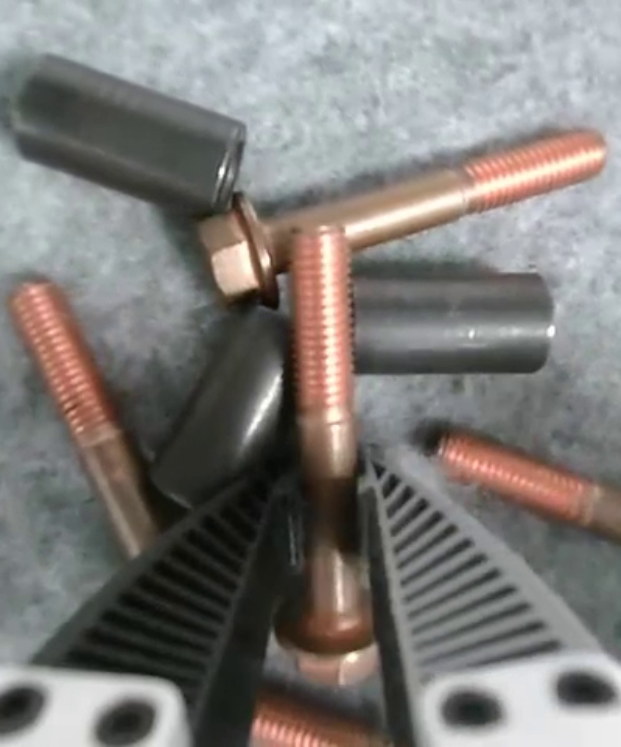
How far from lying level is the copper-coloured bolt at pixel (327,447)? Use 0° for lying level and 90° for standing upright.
16°.
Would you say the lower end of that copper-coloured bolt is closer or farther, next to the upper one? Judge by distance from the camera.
Farther.
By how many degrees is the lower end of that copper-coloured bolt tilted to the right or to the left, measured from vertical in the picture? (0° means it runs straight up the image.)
2° right.
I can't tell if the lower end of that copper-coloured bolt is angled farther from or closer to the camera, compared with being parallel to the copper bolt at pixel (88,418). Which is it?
Farther.
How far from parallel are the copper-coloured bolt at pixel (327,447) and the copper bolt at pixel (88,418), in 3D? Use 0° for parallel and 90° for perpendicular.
29°.
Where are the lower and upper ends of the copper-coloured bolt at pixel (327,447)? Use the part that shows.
(335,684) and (320,227)
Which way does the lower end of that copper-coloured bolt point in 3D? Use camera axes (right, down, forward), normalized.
[0.04, 0.97, 0.23]
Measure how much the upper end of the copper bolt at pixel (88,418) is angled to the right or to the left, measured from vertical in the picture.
23° left.
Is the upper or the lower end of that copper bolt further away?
Upper.
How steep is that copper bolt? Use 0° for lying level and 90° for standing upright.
4°.
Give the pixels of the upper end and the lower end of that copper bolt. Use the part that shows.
(28,281) and (145,550)
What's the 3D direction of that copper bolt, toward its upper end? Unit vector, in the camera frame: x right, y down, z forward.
[-0.42, -0.90, 0.09]
